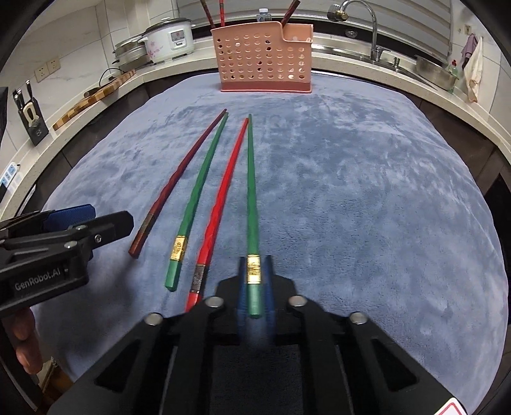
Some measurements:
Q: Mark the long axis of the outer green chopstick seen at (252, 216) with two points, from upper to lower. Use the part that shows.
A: (250, 114) and (255, 318)
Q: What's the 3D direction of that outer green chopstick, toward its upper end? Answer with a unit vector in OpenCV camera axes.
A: x=-0.03, y=-0.74, z=0.67
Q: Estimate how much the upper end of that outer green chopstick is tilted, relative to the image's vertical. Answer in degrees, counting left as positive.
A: 2
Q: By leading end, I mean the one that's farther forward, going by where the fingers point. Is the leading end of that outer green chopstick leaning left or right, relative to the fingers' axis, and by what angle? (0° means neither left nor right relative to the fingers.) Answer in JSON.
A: {"direction": "left", "degrees": 2}
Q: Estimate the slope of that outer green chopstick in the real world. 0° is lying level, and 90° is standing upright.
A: 4°
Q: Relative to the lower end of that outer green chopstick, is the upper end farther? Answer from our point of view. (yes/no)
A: Yes
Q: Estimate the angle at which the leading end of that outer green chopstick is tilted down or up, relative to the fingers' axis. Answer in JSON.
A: {"direction": "up", "degrees": 35}
